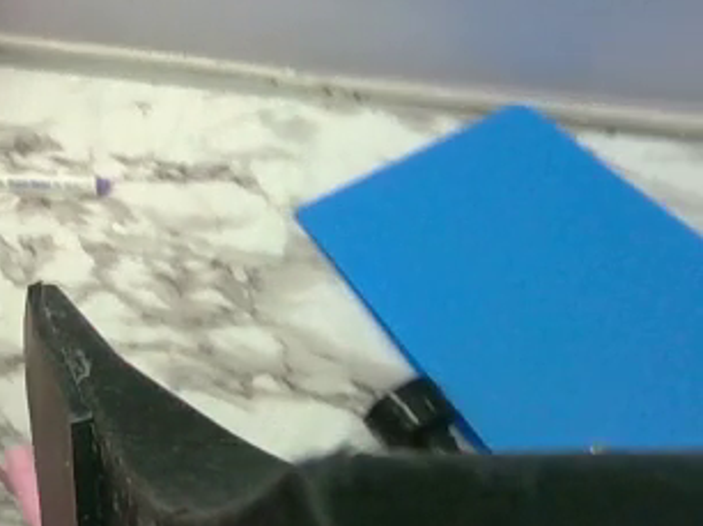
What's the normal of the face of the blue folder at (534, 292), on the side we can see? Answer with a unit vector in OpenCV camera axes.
x=-0.06, y=-0.58, z=-0.81
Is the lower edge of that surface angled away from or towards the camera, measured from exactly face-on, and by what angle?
Towards by 34 degrees.
